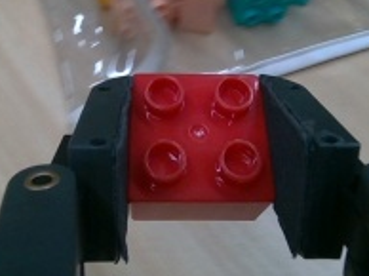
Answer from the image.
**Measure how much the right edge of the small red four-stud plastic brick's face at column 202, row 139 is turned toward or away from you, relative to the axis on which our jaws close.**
1 degree away

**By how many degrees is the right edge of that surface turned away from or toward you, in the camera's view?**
7 degrees away

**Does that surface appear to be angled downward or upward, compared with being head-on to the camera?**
Up

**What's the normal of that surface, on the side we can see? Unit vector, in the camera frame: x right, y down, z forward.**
x=0.08, y=-0.36, z=-0.93

